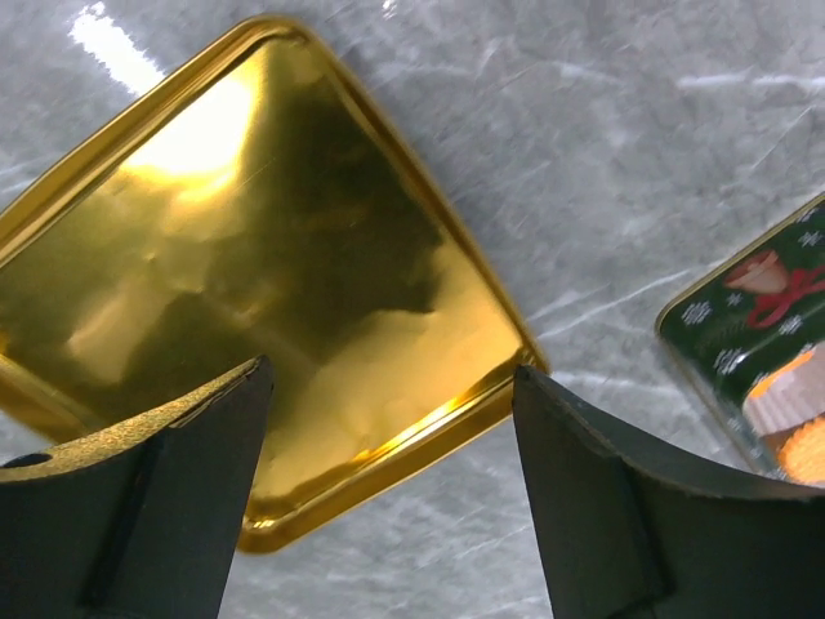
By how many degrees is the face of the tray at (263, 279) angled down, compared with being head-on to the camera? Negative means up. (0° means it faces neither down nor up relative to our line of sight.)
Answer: 27
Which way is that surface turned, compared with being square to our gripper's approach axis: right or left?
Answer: Right
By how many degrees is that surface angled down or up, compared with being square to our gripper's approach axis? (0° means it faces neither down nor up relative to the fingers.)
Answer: 20° up
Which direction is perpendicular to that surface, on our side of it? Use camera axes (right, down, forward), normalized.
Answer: [0.13, 0.50, -0.86]
